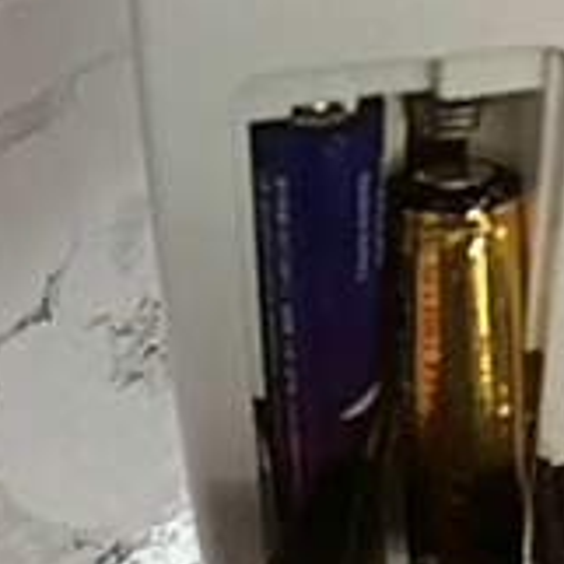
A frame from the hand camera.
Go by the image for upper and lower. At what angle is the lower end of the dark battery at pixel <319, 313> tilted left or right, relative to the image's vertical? 1 degree left
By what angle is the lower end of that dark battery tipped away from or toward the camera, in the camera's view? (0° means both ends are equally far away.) 40 degrees away from the camera
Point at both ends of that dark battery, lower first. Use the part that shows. <318, 524> and <323, 101>
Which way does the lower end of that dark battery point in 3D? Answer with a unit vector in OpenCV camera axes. x=0.00, y=0.79, z=0.61
